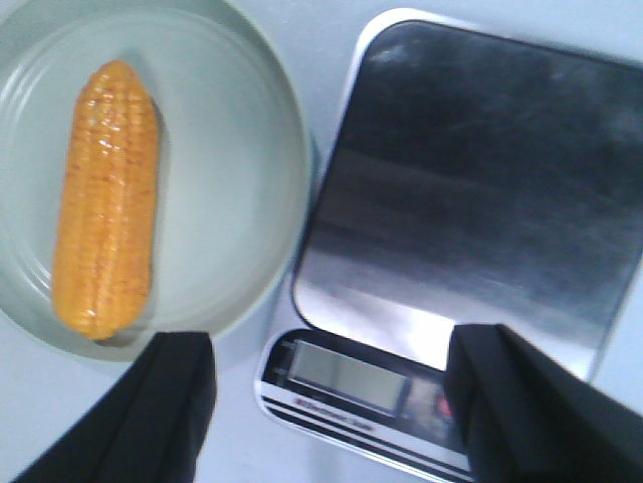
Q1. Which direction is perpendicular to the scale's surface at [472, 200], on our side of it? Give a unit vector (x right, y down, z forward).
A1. (-0.14, 0.11, -0.98)

